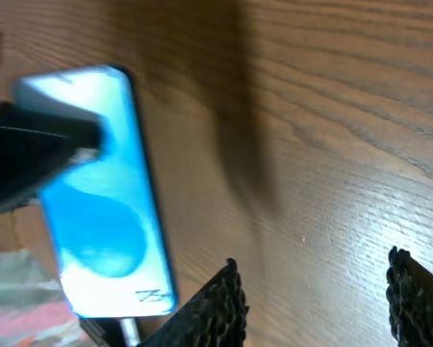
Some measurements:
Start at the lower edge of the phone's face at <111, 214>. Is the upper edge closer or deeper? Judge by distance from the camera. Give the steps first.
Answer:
Normal (right, down, forward): (-0.37, 0.22, -0.90)
Result: Closer
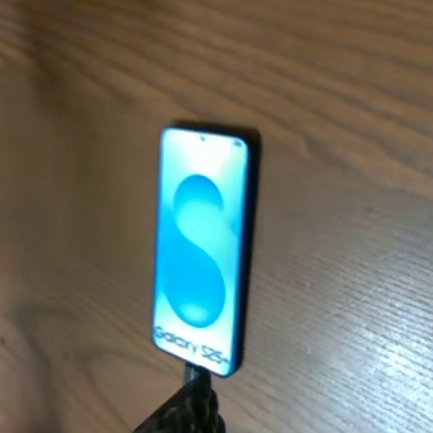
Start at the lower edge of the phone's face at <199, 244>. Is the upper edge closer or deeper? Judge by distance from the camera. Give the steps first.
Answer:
Normal (right, down, forward): (-0.66, 0.09, -0.75)
Result: Closer
